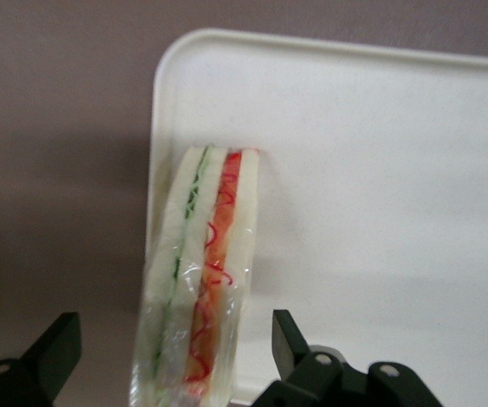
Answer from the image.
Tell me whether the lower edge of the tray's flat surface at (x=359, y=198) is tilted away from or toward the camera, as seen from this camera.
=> Away.
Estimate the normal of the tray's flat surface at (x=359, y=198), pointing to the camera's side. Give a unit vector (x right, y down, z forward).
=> [-0.03, 0.28, -0.96]
